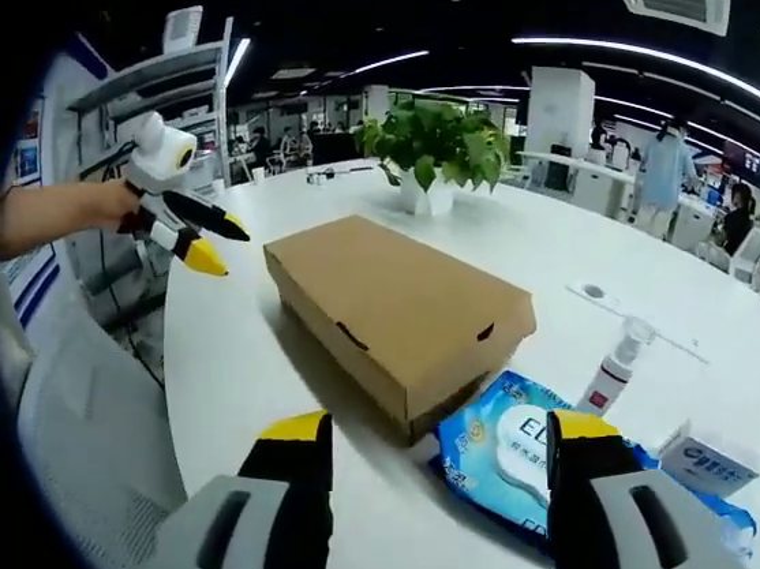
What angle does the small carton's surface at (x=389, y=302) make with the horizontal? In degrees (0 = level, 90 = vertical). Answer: 1°
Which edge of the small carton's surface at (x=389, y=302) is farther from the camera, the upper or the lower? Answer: the upper edge
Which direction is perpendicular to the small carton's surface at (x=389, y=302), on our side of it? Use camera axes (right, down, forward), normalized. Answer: [-0.07, -0.84, -0.54]
